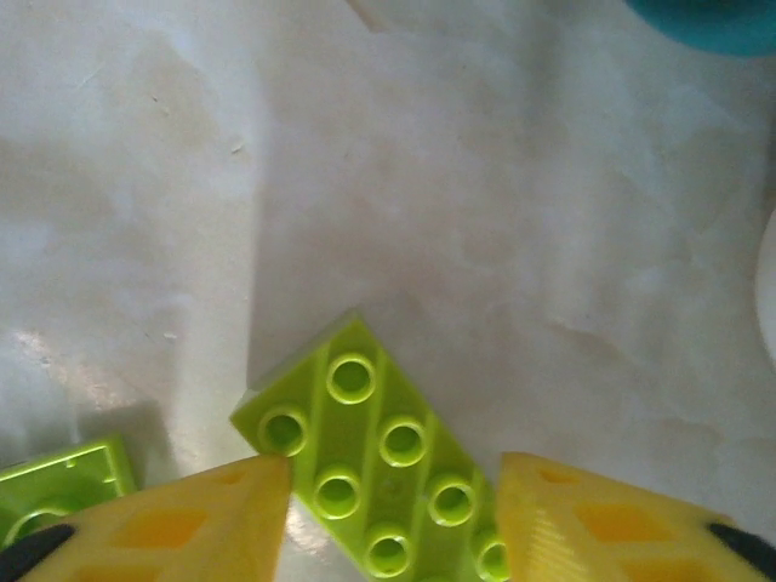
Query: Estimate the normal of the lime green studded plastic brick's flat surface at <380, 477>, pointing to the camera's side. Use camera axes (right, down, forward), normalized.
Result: [0.11, 0.07, -0.99]
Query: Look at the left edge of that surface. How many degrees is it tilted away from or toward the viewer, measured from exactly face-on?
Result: Toward by 6°
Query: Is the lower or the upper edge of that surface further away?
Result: Lower
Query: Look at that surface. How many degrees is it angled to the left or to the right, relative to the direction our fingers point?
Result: Right by 6°
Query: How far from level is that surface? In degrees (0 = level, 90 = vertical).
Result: 1°
